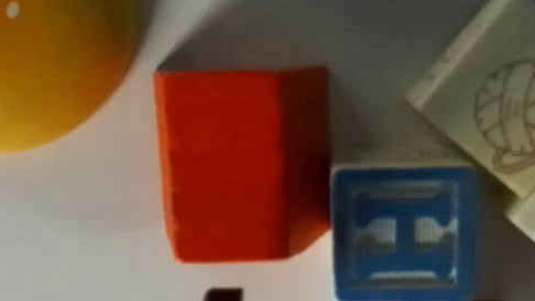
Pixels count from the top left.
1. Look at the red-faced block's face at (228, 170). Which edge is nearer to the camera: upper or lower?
the upper edge
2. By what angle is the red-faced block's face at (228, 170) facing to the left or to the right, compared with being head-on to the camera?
6° to the left
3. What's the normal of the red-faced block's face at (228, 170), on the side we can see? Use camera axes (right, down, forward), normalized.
x=-0.06, y=0.14, z=-0.99
